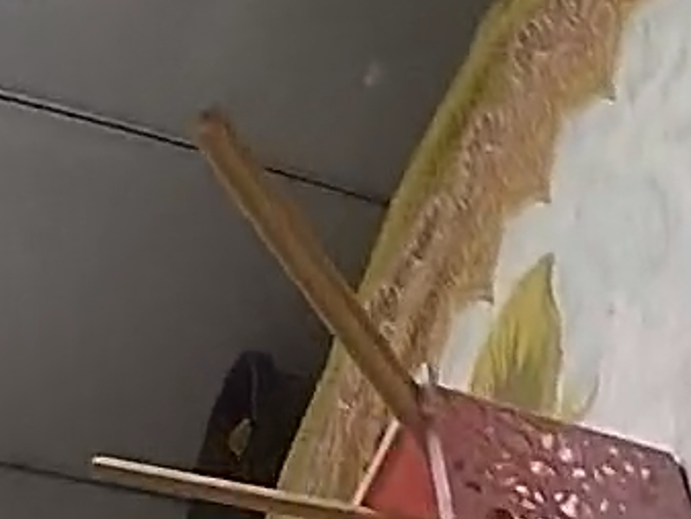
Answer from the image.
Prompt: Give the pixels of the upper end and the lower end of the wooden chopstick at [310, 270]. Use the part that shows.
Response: [201, 116] and [423, 423]

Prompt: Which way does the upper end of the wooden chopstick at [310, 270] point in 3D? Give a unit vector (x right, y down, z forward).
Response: (-0.59, -0.80, -0.12)

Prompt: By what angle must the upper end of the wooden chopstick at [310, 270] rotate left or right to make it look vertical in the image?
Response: turn it 36° right

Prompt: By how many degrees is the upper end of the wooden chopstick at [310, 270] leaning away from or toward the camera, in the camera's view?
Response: 7° toward

